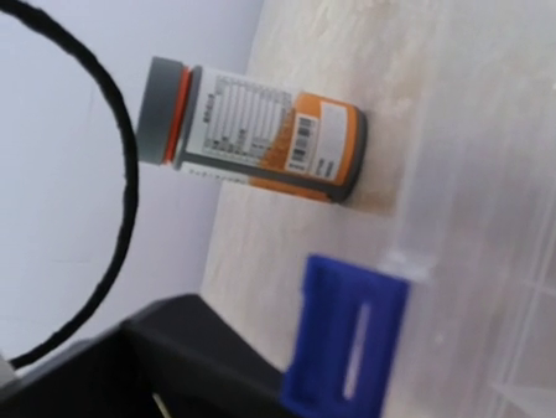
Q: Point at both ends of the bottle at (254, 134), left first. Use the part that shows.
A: (141, 108) and (364, 162)
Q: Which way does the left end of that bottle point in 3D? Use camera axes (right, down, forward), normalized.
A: x=-0.96, y=-0.21, z=-0.19
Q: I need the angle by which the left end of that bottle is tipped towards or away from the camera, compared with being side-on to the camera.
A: towards the camera by 8°
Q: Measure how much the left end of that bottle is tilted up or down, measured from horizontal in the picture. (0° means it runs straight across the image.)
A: up by 14°
